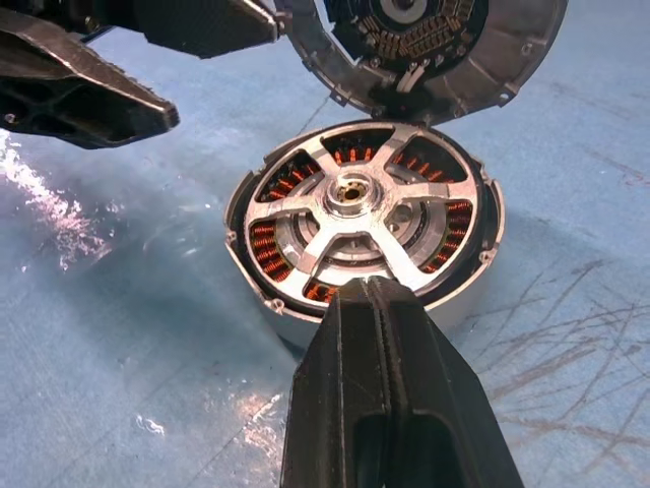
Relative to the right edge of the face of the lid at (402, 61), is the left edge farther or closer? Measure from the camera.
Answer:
Farther.
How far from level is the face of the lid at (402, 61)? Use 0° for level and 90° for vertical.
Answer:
89°.
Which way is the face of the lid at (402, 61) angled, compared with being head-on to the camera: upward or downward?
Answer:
Down.
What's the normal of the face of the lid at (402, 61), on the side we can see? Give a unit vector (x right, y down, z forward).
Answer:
x=-0.44, y=0.72, z=-0.53
